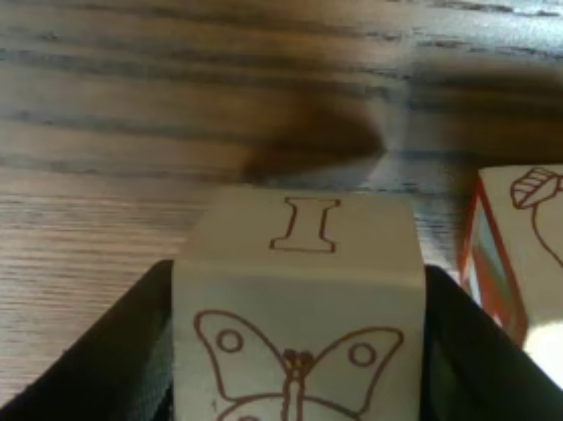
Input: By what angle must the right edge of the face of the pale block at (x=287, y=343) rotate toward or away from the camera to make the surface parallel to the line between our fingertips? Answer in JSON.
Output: {"turn": "away", "degrees": 3}
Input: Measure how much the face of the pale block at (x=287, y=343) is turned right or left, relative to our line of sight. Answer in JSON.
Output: {"direction": "left", "degrees": 4}
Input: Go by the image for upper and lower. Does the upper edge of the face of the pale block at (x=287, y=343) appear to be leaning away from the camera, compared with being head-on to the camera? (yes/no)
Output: no
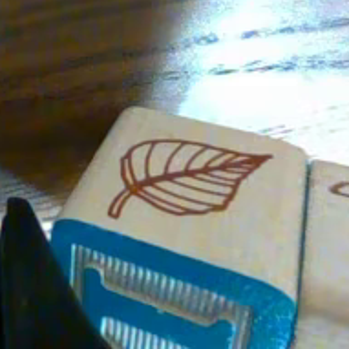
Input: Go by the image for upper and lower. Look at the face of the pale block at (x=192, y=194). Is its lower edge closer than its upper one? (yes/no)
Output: yes
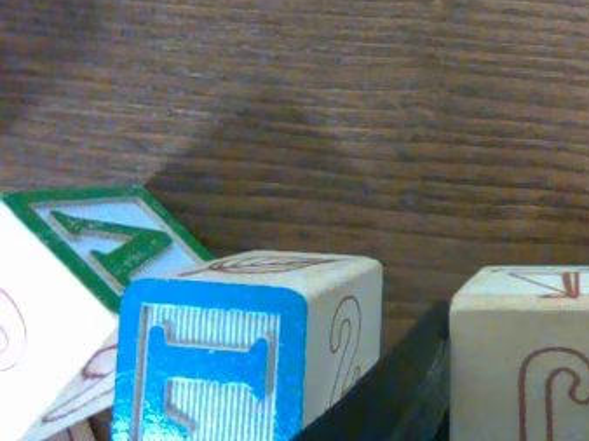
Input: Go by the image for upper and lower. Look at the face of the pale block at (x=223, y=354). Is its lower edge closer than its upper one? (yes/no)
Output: no
